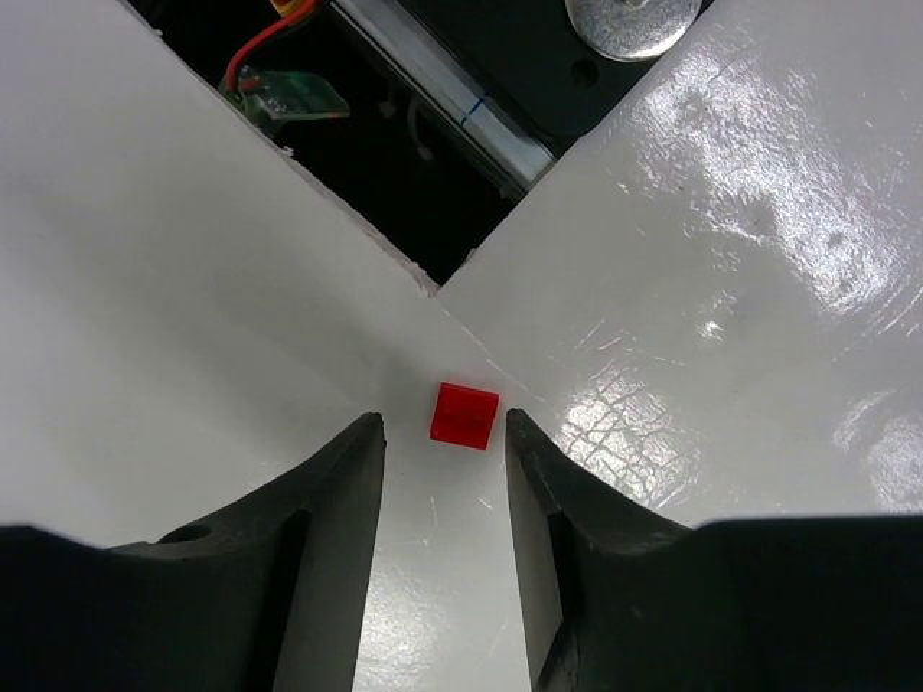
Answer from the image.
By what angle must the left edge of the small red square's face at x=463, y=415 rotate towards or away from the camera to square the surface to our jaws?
Turn it towards the camera by 1°.
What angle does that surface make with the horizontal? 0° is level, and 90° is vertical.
1°.
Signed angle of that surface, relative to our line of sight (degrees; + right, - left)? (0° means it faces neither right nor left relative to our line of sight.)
-1
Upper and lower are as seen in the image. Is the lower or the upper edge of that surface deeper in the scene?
Lower.
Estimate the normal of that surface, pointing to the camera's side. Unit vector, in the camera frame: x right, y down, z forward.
x=-0.02, y=0.28, z=-0.96
